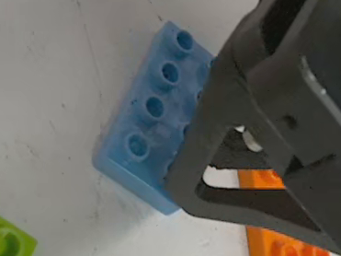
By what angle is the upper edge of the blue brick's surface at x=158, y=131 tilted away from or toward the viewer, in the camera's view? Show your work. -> Normal (right, down, forward): (0.46, -0.38, -0.80)
Result: 25° away
